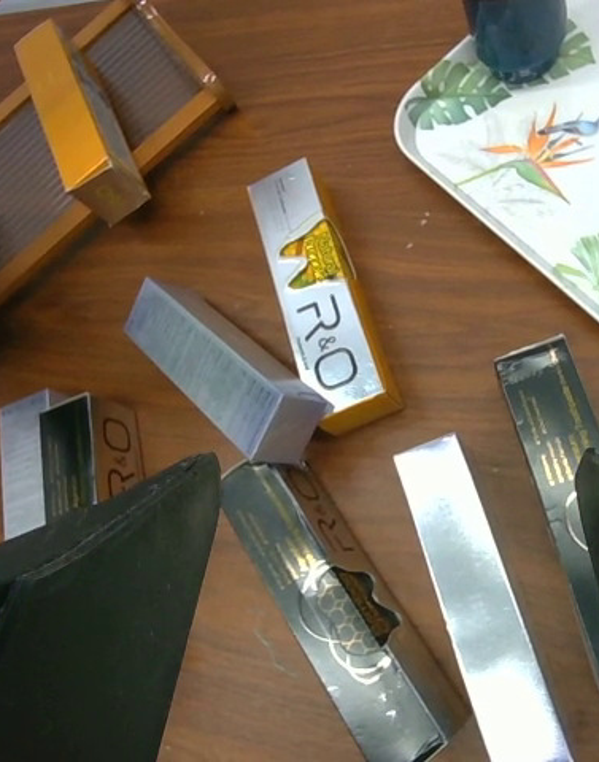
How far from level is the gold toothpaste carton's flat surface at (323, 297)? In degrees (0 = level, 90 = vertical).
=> 1°
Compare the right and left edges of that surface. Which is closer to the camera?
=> Right
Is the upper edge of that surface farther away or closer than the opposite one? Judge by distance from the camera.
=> Farther away
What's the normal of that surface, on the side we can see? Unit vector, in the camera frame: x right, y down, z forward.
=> [-0.41, -0.30, -0.86]
